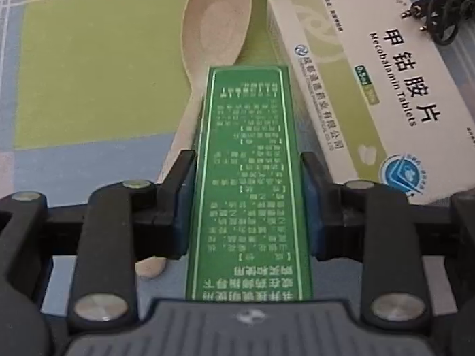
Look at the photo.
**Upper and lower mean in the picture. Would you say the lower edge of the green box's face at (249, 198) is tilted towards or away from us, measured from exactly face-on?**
Towards us

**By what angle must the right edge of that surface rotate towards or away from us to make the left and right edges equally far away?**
Turn it away from us by 3°

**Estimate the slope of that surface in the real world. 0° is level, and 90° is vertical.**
20°

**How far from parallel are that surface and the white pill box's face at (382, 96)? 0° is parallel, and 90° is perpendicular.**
18°

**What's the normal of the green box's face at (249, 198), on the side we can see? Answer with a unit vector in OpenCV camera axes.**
[-0.06, -0.63, -0.77]

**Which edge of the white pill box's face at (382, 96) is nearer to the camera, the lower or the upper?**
The lower edge

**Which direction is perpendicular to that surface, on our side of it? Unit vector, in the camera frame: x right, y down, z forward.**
[-0.01, -0.37, -0.93]

